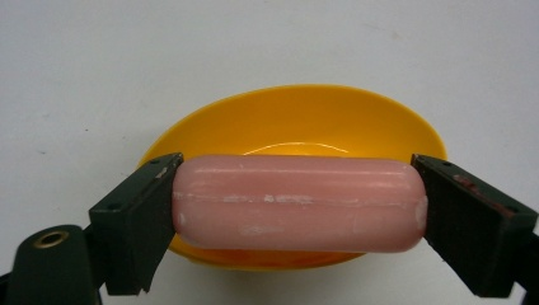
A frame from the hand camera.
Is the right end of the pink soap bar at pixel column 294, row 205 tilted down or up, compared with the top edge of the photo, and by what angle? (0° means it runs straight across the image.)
1 deg down
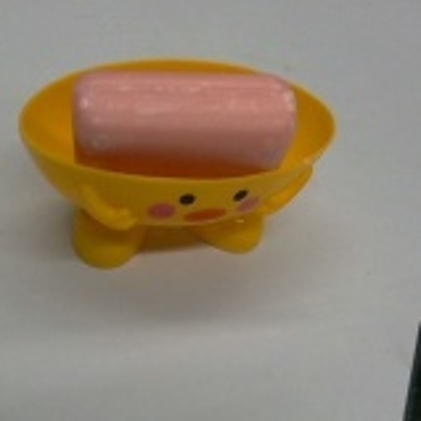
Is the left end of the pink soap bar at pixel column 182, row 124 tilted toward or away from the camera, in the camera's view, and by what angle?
11 deg toward
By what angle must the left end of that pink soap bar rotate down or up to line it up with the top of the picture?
turn it 1 deg up
